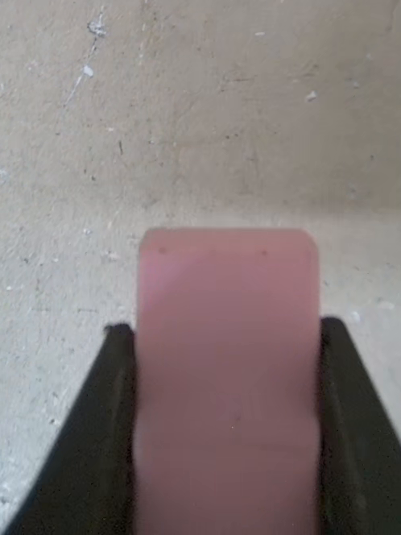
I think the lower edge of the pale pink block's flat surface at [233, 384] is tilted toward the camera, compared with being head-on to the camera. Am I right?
no
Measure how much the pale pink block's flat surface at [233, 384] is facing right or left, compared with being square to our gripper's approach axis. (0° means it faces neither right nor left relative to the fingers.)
left by 1°
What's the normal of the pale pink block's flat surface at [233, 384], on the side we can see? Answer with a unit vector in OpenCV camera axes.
(-0.02, 0.11, -0.99)
